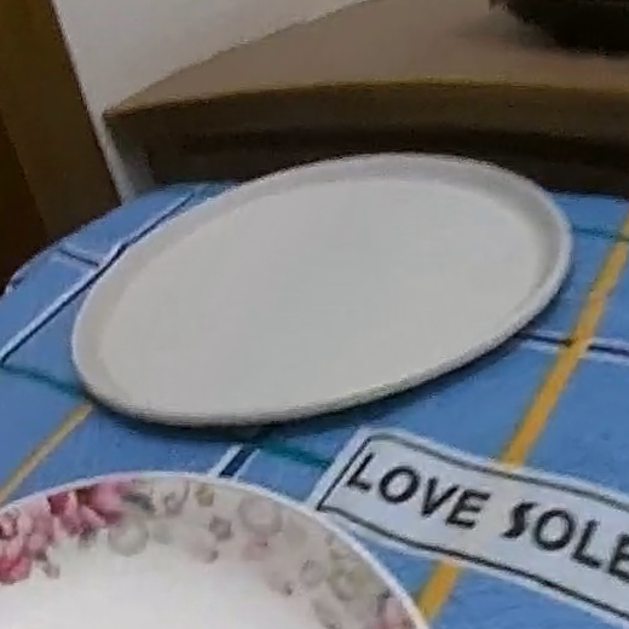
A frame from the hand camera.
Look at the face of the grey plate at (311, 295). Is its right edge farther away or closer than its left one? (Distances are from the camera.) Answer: closer
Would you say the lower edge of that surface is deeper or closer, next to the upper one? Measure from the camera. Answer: closer
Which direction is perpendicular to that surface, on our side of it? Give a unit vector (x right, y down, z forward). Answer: x=-0.23, y=-0.82, z=-0.52
